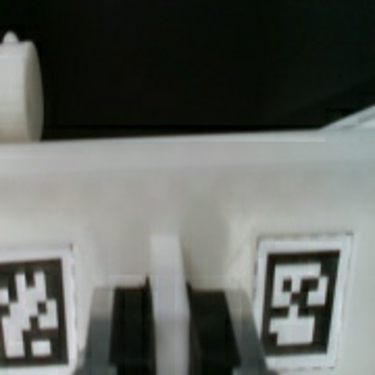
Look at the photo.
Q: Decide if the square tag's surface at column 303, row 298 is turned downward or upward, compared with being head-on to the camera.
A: downward
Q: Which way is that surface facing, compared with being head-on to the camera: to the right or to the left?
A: to the right
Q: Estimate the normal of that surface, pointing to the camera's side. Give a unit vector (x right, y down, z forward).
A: x=0.15, y=0.37, z=-0.92
